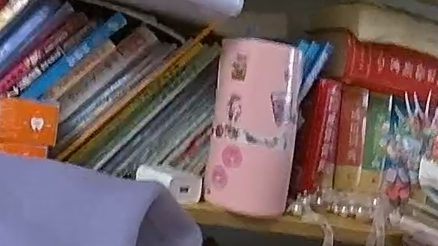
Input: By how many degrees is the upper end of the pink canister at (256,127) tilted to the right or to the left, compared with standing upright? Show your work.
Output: Ends: upper (261,39); lower (247,215)
Axis, lower to upper (right, down, forward): [0.09, -1.00, -0.03]
Up: [0.14, -0.99, -0.06]
Result: Left by 3°
